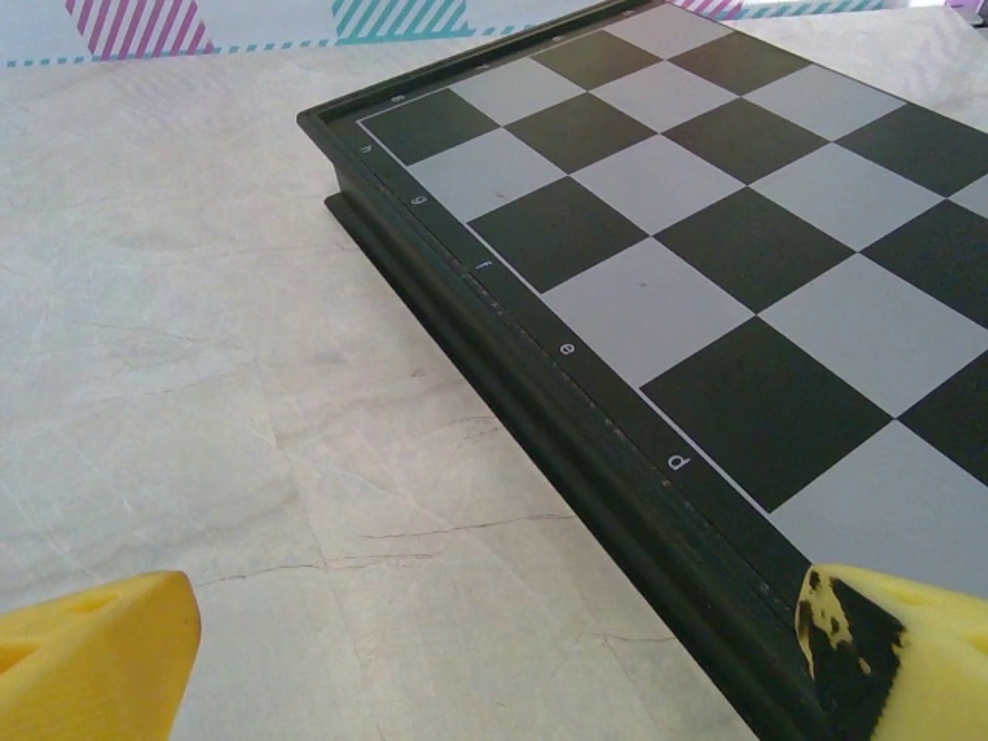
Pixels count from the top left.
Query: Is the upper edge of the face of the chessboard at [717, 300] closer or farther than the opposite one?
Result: farther
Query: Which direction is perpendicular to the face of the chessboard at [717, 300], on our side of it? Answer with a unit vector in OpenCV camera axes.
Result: [-0.07, -0.62, -0.78]
